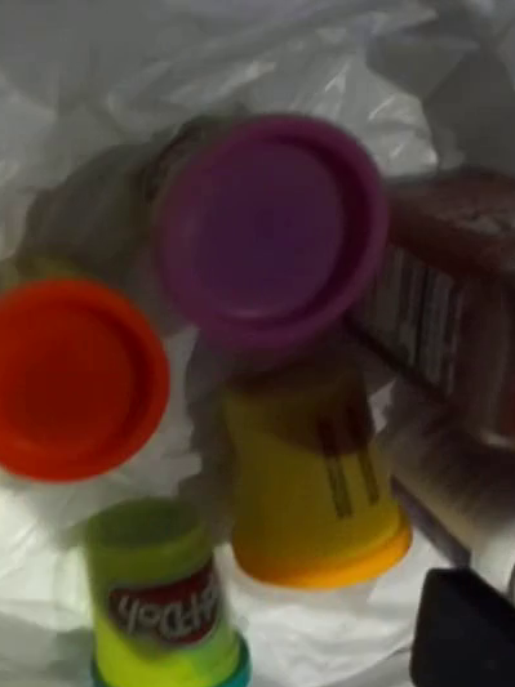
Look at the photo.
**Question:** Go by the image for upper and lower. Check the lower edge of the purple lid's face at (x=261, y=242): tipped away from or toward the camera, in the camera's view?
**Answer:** away

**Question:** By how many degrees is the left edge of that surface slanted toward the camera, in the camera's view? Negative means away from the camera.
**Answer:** 20

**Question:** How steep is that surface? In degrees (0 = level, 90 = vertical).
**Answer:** 7 degrees

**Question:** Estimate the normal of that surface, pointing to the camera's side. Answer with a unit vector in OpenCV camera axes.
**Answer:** (0.33, 0.27, -0.91)

